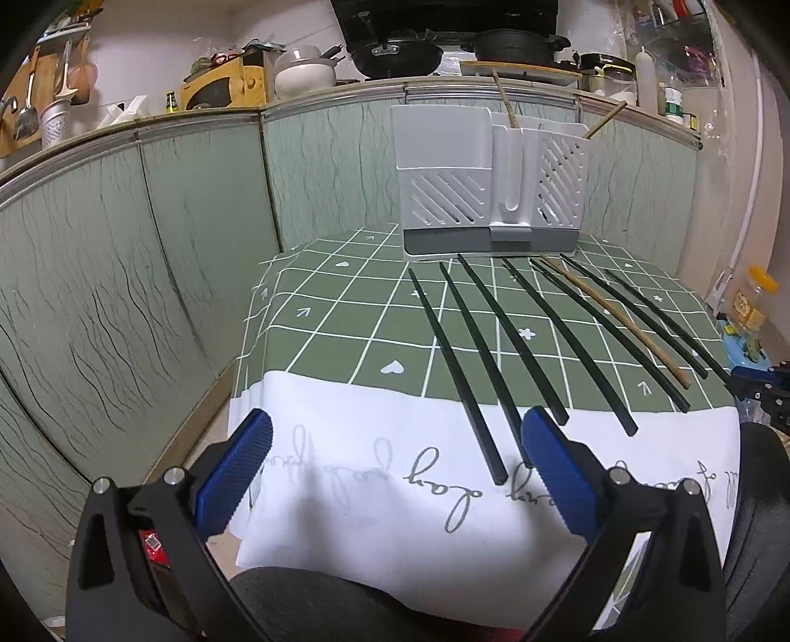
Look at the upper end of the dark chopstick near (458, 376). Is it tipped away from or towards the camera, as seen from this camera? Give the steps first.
Ends: upper (409, 268); lower (503, 484)
Axis, lower to upper (right, down, forward): x=-0.15, y=-0.56, z=0.82
Result: Away

